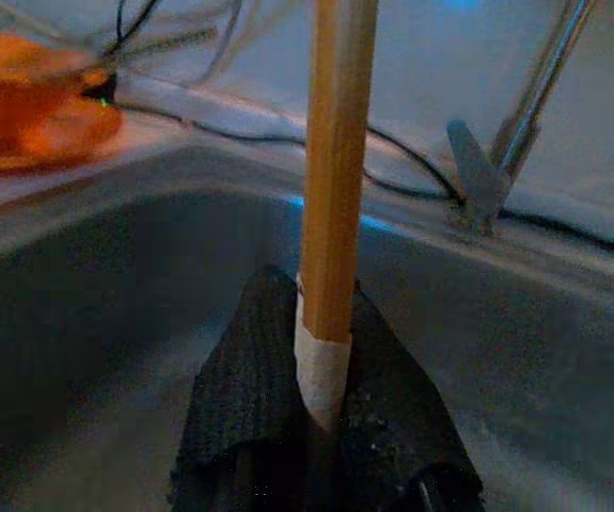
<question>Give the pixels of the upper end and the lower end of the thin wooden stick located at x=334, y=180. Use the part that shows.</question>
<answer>x=347, y=0 and x=321, y=340</answer>
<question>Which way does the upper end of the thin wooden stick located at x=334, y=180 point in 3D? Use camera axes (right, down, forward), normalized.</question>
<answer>[0.07, -0.99, -0.09]</answer>
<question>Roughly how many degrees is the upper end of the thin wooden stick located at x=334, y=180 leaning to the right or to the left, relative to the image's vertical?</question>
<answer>Right by 4 degrees.</answer>
